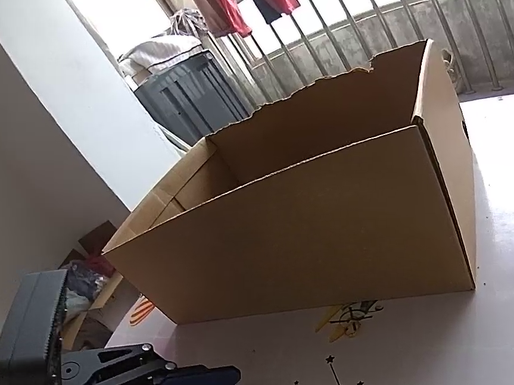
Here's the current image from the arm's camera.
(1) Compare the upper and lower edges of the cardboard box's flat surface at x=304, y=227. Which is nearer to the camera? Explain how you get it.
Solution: Normal (right, down, forward): x=-0.35, y=0.61, z=-0.71
Result: The upper edge
